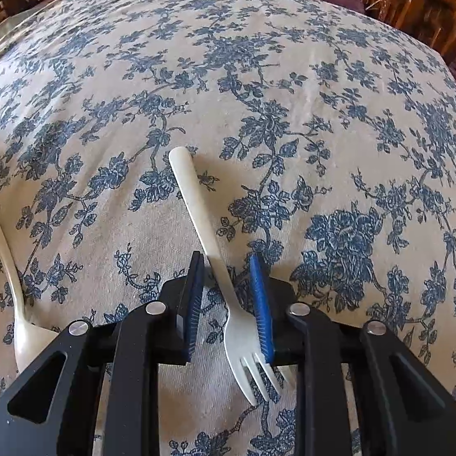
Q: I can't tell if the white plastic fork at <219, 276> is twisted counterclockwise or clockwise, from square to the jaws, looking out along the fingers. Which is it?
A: counterclockwise
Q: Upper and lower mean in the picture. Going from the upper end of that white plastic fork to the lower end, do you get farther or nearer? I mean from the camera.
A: nearer
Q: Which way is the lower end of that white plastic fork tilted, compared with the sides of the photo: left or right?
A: right
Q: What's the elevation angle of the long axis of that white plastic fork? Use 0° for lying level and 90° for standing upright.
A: 1 degree
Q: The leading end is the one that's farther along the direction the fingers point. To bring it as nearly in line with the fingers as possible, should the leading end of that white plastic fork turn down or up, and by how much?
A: turn it 48 degrees down
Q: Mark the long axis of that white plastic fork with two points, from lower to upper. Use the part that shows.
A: <265, 401> and <179, 146>
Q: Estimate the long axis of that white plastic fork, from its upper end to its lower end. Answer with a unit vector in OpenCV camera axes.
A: [0.32, 0.89, -0.32]
